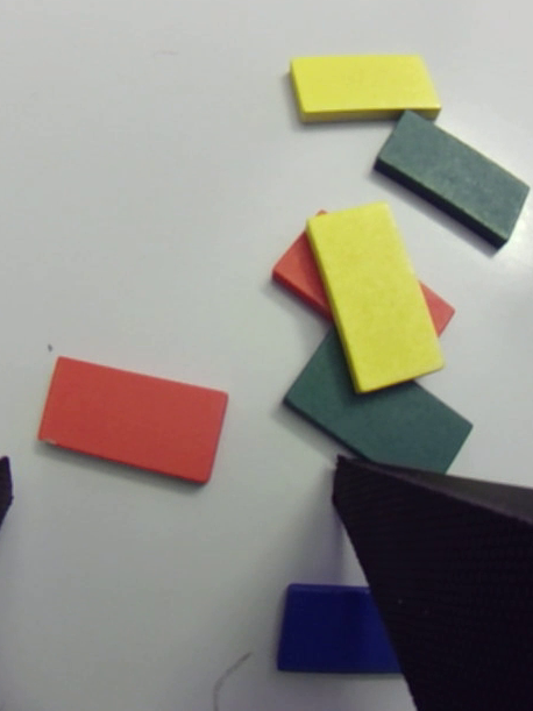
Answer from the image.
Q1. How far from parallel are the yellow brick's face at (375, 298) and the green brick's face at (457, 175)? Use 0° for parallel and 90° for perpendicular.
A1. 1°

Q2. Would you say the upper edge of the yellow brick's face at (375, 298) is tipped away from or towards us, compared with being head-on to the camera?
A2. Away

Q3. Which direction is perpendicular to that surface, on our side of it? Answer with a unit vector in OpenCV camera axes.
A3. (0.06, -0.17, -0.98)

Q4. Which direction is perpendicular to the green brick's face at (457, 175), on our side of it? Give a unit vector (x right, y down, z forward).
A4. (0.05, -0.18, -0.98)

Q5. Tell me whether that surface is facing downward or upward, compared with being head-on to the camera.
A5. Up

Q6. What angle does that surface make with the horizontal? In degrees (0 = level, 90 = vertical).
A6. 2°

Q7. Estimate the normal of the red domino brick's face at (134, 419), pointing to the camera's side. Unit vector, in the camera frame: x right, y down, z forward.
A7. (0.03, -0.21, -0.98)

